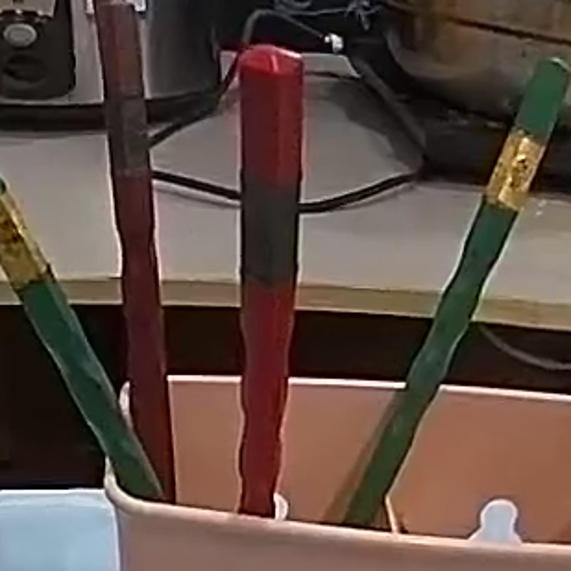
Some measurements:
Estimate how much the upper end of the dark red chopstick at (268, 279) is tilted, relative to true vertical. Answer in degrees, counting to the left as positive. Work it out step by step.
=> Ends: upper (270, 45); lower (257, 515)
Axis, lower to upper (right, down, forward): x=0.05, y=-0.75, z=-0.66
Up: x=0.04, y=-0.93, z=-0.38
Result: -1
